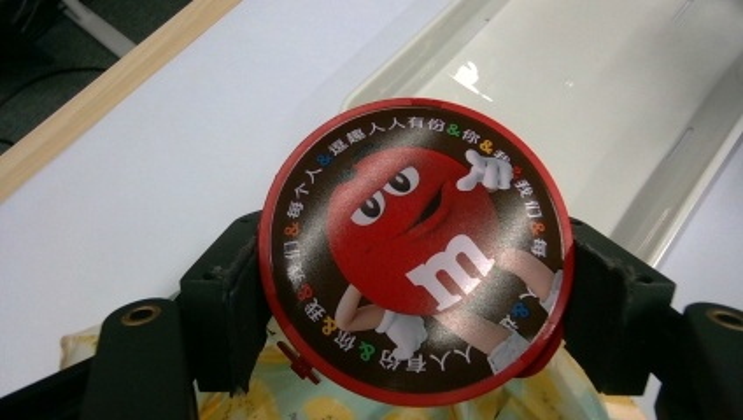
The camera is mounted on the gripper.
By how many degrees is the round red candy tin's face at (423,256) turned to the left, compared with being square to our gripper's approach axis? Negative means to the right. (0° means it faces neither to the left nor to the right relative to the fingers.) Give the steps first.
Normal (right, down, forward): (0.00, -0.21, -0.98)
Fingers: (0.00, -0.30, 0.95)
Result: 0
